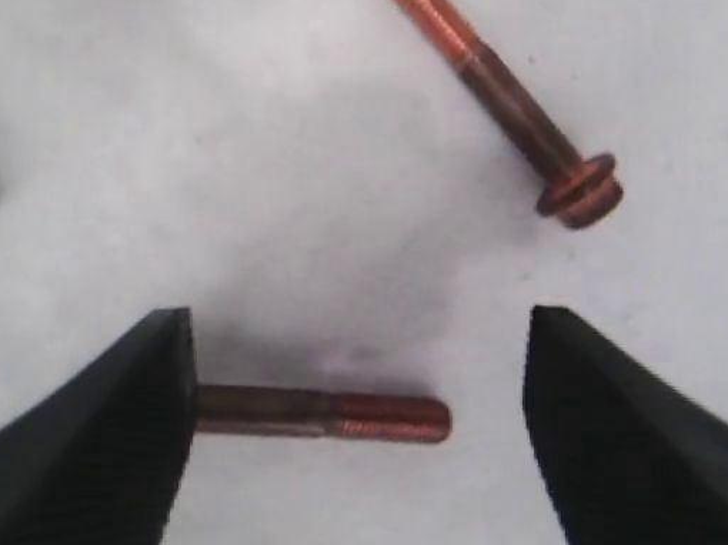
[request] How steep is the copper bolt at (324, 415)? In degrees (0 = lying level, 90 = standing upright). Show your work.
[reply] Ends: right (451, 424); left (195, 408)
Axis, left to right (right, down, forward): x=0.90, y=0.13, z=0.42
Up: x=0.26, y=0.12, z=-0.96
Result: 9°.
